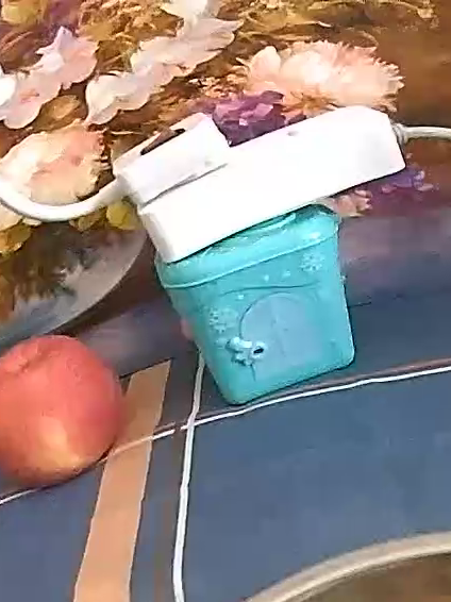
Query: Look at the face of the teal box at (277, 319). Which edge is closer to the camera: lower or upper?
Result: the upper edge
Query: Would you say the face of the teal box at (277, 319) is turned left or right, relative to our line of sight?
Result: right
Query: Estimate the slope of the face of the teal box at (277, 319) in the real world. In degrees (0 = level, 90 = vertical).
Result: 88°
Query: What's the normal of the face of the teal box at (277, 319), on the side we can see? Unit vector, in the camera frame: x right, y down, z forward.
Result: [0.18, 0.37, -0.91]
